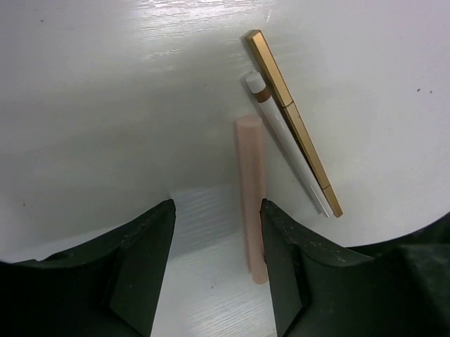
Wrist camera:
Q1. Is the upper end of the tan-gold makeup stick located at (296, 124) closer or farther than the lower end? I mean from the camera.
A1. closer

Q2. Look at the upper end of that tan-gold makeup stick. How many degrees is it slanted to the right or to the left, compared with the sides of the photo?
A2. 25 degrees left

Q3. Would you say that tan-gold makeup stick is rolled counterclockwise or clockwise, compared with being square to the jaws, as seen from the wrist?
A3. CCW

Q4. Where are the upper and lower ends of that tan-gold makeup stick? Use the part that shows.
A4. (251, 31) and (339, 216)

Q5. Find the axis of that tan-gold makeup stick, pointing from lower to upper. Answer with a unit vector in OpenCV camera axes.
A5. (-0.50, -0.62, -0.60)

